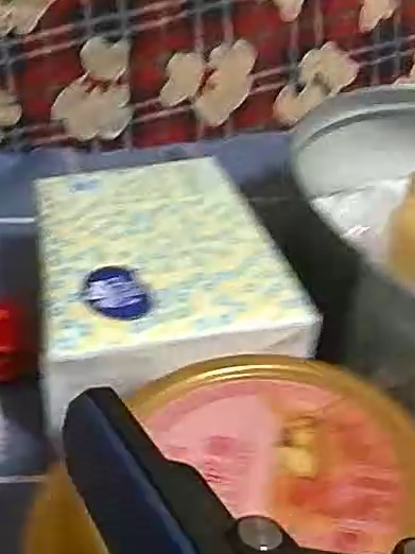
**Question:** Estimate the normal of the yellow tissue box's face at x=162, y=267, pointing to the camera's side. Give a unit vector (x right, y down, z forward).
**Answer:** x=0.06, y=-0.82, z=-0.57

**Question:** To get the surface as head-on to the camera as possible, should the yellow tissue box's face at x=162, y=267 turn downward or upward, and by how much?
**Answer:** Turn it 56° down.

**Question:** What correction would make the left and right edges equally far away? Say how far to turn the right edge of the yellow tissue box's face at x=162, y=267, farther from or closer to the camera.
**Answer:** Turn it 2° closer to the camera.

